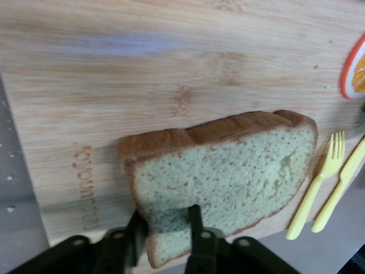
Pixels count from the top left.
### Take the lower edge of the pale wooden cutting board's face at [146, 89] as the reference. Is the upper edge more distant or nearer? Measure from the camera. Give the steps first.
Normal (right, down, forward): [0.37, 0.49, -0.79]
Result: nearer

